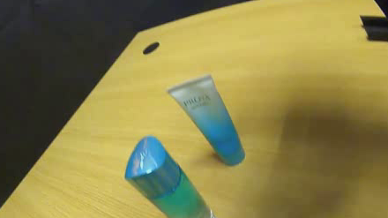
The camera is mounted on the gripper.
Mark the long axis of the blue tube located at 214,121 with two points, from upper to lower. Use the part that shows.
188,78 and 236,165
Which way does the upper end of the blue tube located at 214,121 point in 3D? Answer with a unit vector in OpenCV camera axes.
[-0.44, -0.77, -0.46]
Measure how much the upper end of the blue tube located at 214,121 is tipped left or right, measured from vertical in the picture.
Left by 29°
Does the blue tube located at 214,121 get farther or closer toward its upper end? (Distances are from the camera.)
Closer
